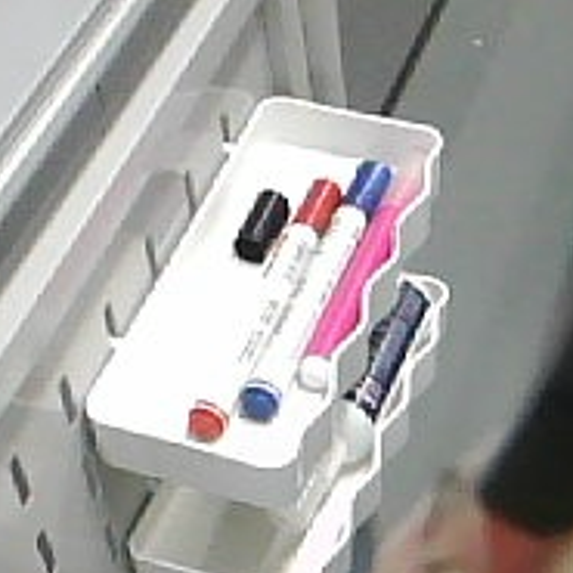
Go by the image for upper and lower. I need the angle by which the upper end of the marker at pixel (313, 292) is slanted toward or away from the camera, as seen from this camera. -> 41 degrees away
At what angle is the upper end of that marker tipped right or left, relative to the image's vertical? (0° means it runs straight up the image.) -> 27 degrees right
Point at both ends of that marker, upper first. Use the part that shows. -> (380, 162) and (249, 418)
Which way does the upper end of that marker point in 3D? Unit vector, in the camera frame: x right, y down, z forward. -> (0.36, -0.67, 0.65)
